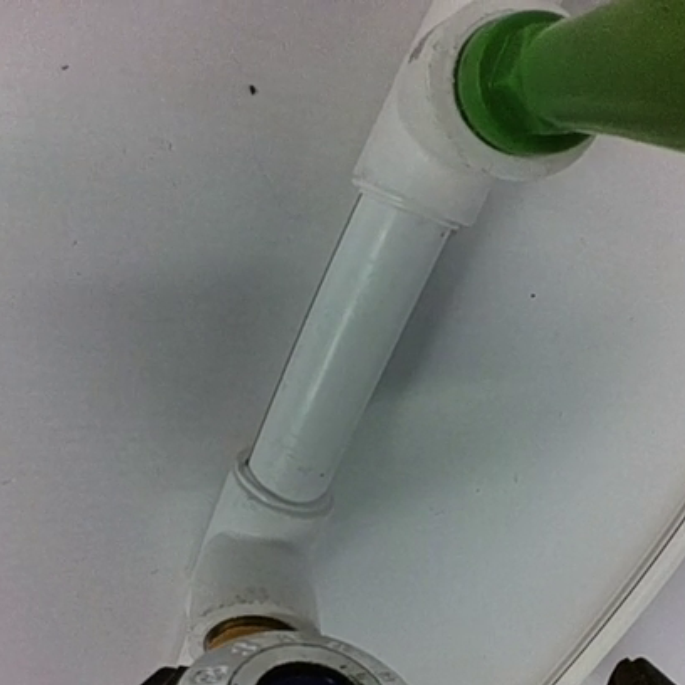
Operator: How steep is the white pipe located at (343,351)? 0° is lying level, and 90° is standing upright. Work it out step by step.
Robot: Ends: lower (276,494); upper (413,209)
Axis, upper to lower (right, down, forward): [-0.41, 0.87, 0.27]
Up: [0.44, 0.44, -0.78]
Result: 1 degree
